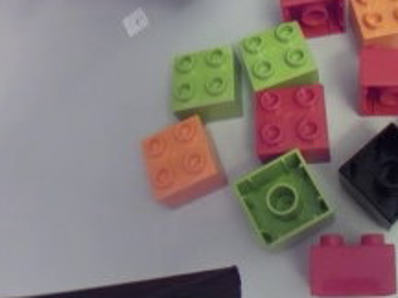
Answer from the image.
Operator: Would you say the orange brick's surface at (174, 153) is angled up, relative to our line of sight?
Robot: Yes.
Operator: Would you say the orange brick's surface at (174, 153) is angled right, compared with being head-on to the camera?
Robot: No.
